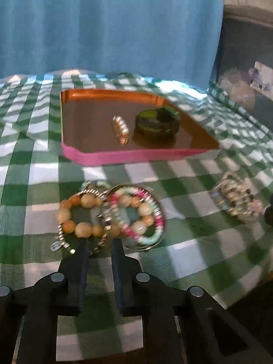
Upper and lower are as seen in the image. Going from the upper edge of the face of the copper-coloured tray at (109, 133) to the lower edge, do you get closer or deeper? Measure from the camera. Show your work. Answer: Normal (right, down, forward): (0.22, -0.70, -0.68)
Result: closer
